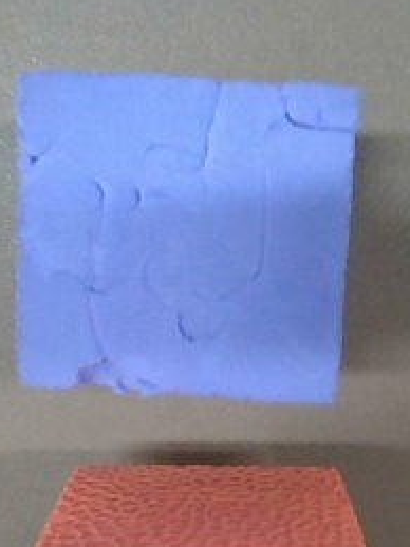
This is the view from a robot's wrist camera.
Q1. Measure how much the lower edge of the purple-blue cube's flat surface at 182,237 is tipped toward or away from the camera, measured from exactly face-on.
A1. away from the camera by 1 deg

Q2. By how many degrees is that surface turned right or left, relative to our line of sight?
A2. right by 2 deg

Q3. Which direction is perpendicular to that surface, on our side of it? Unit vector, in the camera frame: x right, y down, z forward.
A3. [0.05, 0.06, -1.00]

